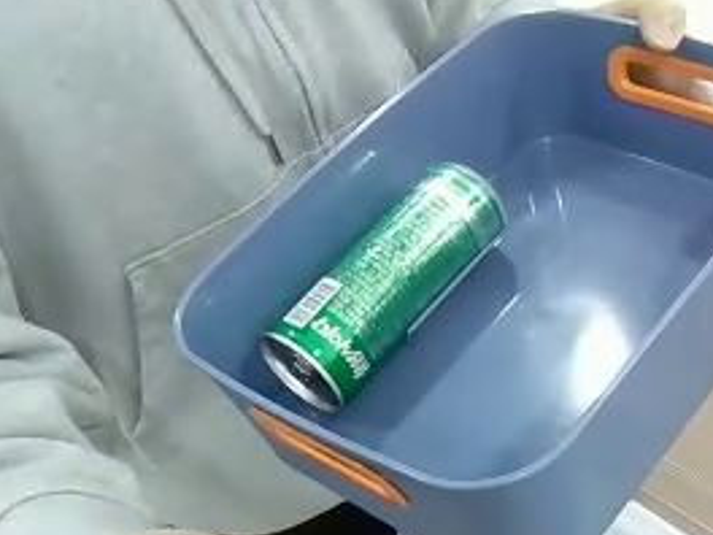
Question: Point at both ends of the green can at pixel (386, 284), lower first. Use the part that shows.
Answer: (292, 392) and (484, 179)

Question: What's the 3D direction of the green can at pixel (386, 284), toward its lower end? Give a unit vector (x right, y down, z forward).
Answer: (-0.61, 0.68, -0.40)

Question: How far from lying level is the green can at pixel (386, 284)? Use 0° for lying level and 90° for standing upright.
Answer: 1 degree

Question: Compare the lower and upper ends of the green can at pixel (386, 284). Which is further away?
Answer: Upper

